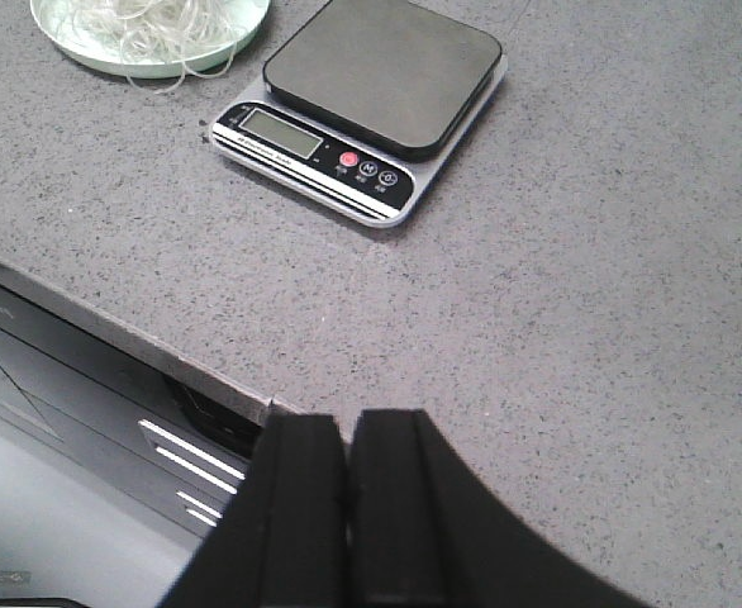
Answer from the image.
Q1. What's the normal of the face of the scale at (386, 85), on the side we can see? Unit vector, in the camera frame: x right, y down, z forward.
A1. (0.12, -0.51, -0.85)

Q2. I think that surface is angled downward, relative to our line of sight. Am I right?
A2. no

